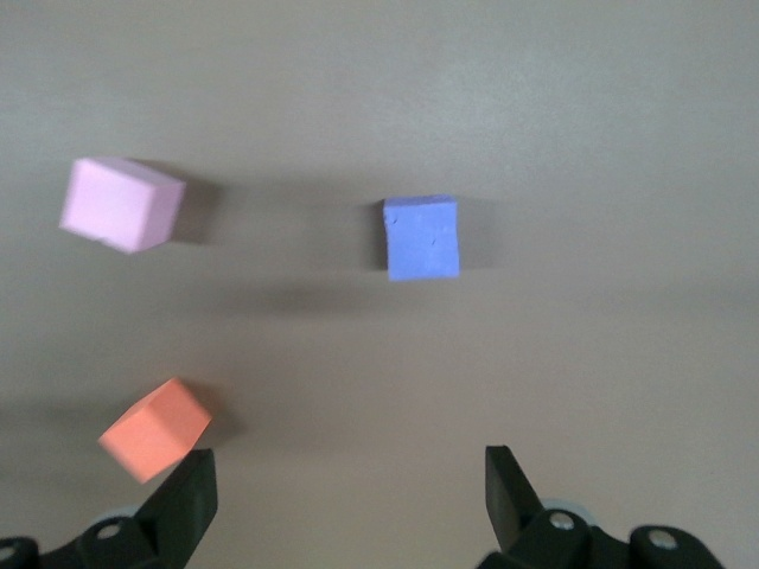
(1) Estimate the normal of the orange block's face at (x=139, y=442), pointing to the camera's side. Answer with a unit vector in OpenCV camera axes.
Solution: x=-0.01, y=0.25, z=-0.97
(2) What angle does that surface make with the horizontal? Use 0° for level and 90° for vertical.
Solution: 3 degrees
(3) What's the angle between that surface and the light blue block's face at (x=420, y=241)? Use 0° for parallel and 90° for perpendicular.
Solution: 2 degrees
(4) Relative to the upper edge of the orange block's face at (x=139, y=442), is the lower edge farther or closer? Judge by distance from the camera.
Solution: farther
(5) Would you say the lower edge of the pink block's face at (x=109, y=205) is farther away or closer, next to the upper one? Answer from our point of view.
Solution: farther away
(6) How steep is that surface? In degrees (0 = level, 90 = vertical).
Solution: 1 degree
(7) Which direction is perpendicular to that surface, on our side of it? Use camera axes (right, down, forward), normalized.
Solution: x=-0.05, y=0.27, z=-0.96
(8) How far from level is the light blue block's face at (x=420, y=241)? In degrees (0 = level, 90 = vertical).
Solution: 3 degrees
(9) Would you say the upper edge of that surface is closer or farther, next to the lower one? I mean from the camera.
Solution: closer
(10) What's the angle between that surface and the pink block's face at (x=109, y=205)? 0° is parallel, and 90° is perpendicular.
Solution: 1 degree
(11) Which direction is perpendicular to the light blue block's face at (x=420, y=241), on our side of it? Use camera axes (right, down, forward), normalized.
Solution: x=-0.05, y=0.24, z=-0.97
